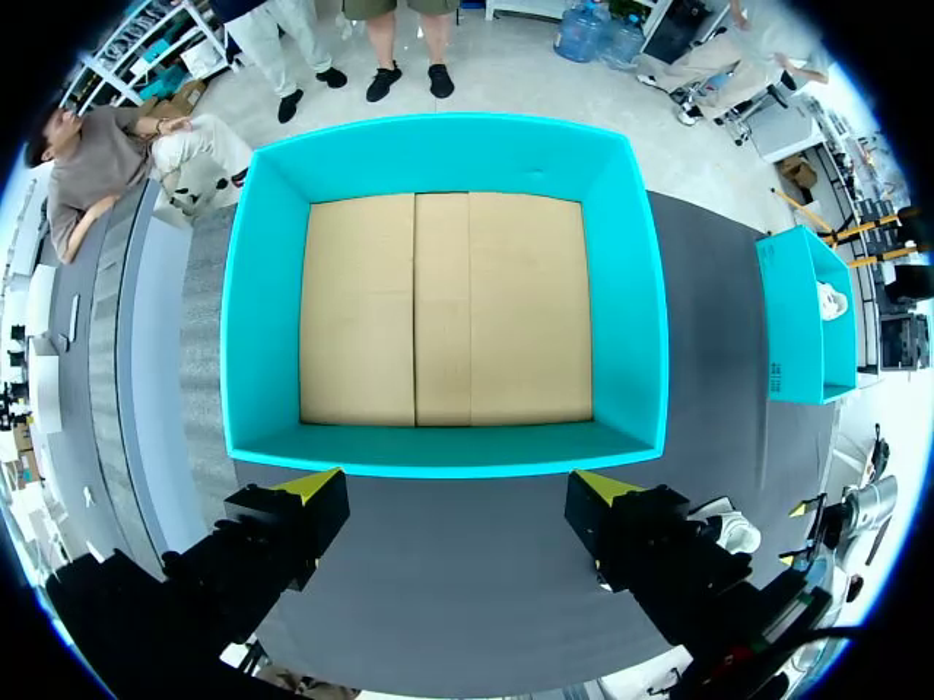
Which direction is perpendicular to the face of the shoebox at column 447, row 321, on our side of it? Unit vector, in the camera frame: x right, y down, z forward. [0.04, -0.03, -1.00]
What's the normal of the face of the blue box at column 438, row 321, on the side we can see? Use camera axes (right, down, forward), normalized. [0.04, -0.03, -1.00]
